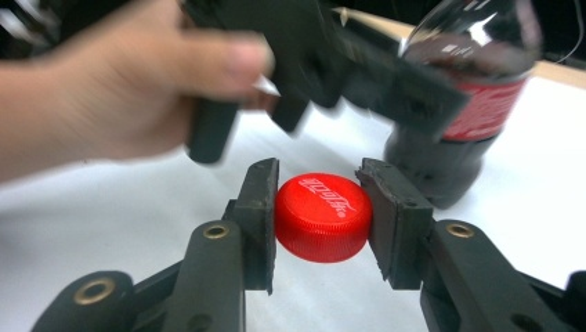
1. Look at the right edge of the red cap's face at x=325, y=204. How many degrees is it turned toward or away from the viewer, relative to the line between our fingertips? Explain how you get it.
Normal (right, down, forward): [0.04, -0.84, -0.55]
Line between the fingertips: [1.00, 0.01, 0.01]
Result: away from the viewer by 2 degrees
